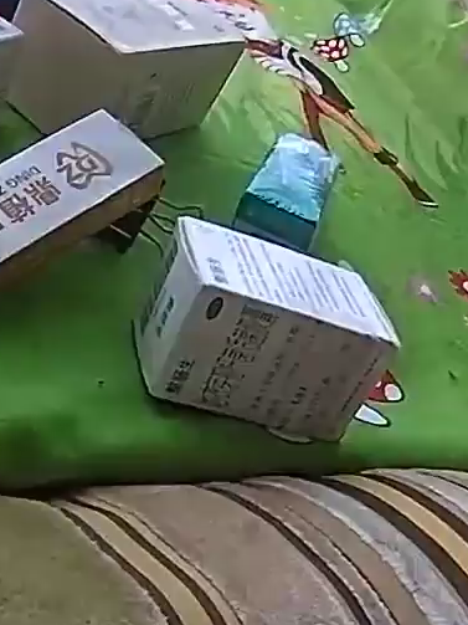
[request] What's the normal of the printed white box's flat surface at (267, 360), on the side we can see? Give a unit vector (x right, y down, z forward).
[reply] (0.20, 0.57, -0.79)
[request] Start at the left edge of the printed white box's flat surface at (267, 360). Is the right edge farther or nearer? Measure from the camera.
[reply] farther
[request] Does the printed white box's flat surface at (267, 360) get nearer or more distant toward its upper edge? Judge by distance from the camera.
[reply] nearer
